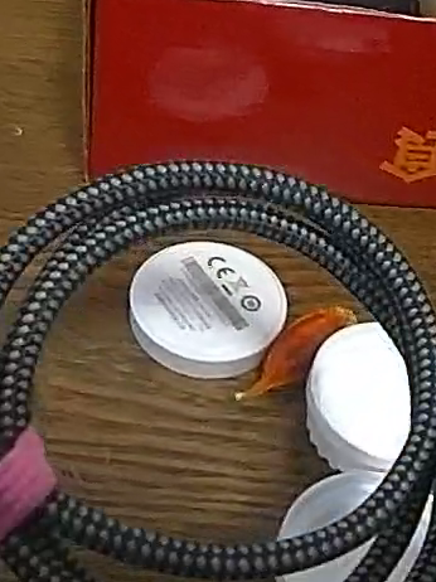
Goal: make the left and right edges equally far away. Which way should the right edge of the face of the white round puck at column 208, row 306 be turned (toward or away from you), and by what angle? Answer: Turn it toward me by 7 degrees
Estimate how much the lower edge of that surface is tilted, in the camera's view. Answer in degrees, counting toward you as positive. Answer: 38
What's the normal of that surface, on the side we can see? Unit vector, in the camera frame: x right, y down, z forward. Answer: [0.11, -0.62, -0.77]
